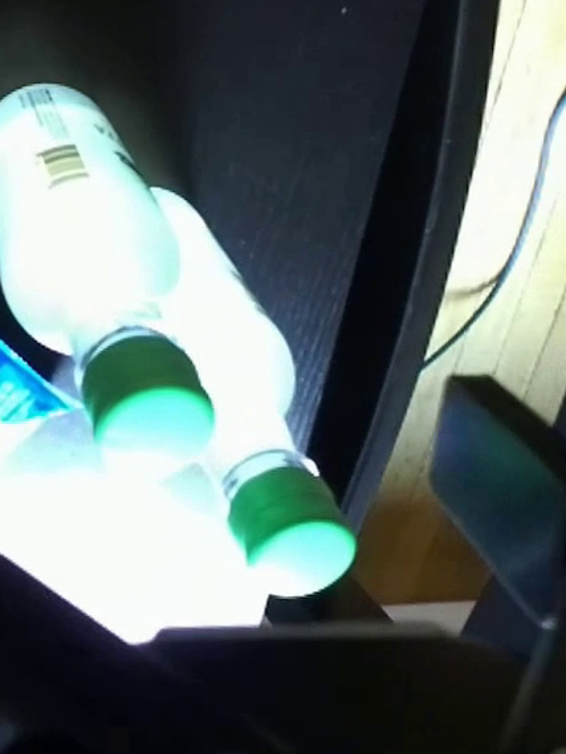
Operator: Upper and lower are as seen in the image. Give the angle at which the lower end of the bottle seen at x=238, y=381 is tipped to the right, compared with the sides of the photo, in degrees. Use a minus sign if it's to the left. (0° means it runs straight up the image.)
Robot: 17
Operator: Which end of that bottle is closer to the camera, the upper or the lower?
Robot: lower
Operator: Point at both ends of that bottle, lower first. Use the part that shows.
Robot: x=305, y=595 and x=175, y=182
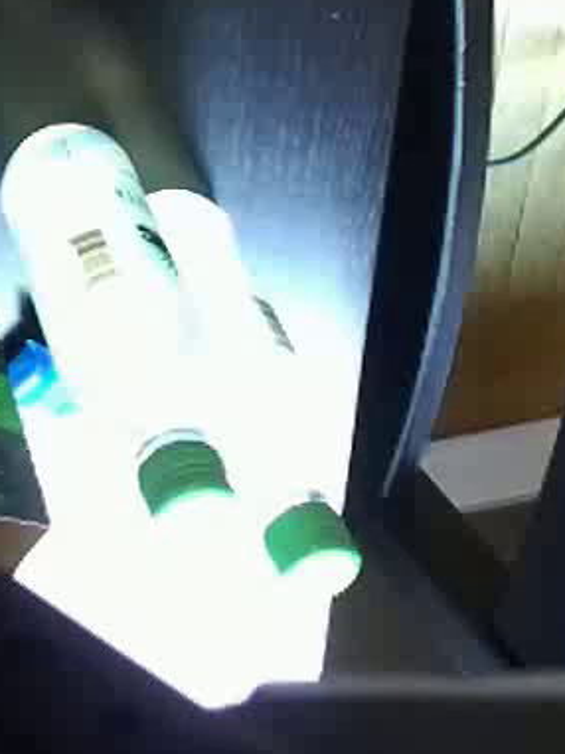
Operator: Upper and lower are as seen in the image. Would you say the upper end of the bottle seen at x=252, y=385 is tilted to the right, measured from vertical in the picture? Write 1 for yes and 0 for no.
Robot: 0
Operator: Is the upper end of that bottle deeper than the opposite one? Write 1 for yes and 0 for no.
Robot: 1
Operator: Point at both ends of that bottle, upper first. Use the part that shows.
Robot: x=185, y=182 and x=322, y=599
